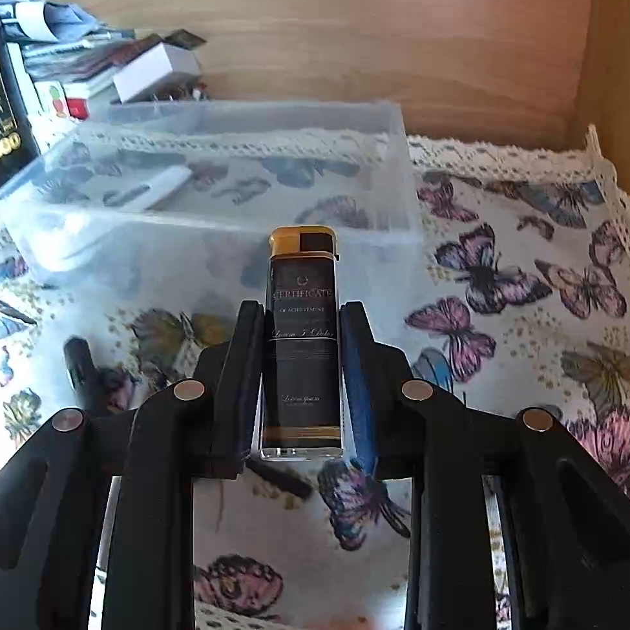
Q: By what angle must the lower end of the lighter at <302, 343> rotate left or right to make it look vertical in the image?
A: 0°.
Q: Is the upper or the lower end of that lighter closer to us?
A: The lower end.
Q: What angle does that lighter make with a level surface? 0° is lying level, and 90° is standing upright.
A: 15°.
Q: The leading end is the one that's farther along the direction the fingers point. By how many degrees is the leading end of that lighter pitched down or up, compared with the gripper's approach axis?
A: Up by 37°.
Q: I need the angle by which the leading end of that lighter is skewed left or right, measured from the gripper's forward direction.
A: 0°.
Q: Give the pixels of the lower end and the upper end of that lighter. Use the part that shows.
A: <303, 460> and <301, 225>
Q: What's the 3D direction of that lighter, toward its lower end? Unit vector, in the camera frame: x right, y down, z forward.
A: x=0.02, y=0.91, z=-0.42
